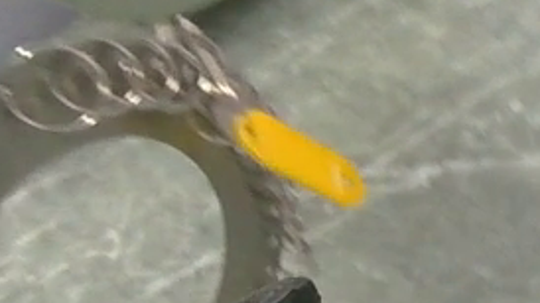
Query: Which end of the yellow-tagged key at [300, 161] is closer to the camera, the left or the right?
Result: left
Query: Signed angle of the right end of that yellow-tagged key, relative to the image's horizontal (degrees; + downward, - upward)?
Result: 27
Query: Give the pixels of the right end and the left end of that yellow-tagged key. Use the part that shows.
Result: [366, 195] and [231, 125]
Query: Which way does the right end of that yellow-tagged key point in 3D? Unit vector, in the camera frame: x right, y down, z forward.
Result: [0.76, 0.40, 0.51]
